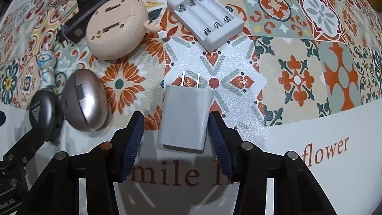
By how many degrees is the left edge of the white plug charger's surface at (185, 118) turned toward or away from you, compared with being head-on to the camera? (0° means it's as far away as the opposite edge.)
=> away by 3 degrees
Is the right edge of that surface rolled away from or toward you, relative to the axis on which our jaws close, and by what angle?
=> toward by 7 degrees
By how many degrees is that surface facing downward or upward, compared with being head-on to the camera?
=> up by 2 degrees
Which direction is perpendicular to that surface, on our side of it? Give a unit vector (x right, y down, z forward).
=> (-0.02, -0.11, -0.99)
